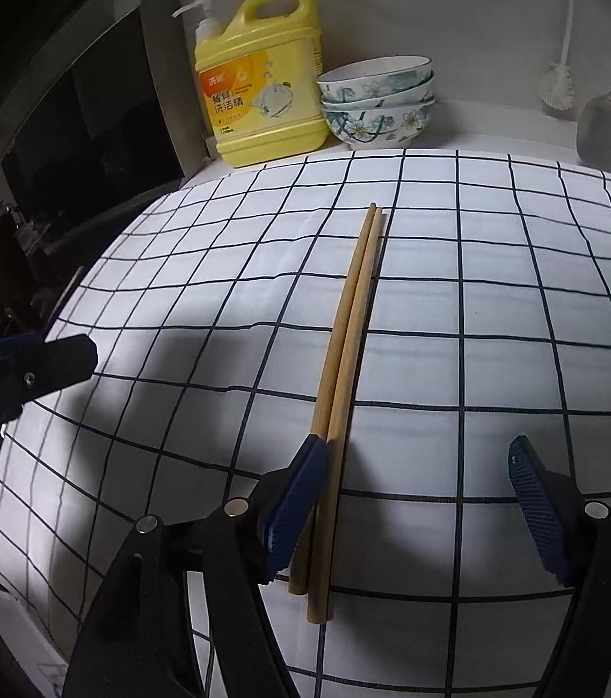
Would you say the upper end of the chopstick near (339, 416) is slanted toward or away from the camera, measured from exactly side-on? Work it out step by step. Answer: Ends: upper (381, 209); lower (318, 623)
Axis, lower to upper (right, down, forward): x=0.22, y=-0.82, z=0.53
Result: Away.
